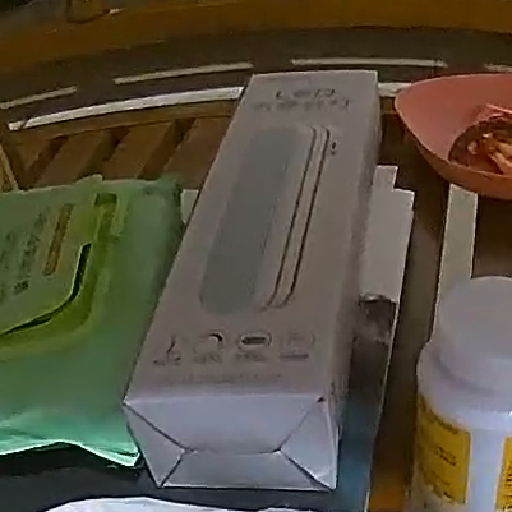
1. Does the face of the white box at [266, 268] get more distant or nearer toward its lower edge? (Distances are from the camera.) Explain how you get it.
Normal (right, down, forward): x=-0.15, y=-0.78, z=-0.61
Result: nearer
